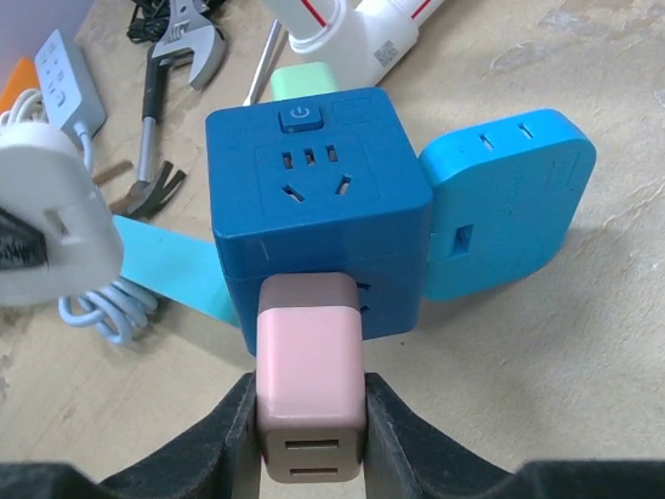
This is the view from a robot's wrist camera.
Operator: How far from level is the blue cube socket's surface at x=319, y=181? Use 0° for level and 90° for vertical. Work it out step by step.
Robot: Normal (right, down, forward): (-0.05, -0.67, -0.74)
Up: (-0.55, -0.38, -0.74)
Result: 33 degrees.
